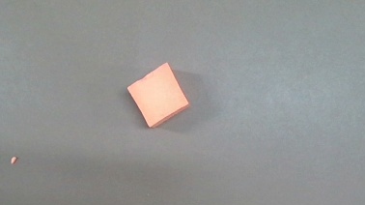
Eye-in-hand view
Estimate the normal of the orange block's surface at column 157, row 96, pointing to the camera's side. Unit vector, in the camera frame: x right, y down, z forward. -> x=-0.09, y=-0.04, z=-0.99
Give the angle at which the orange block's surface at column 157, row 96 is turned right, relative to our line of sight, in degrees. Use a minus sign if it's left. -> -9
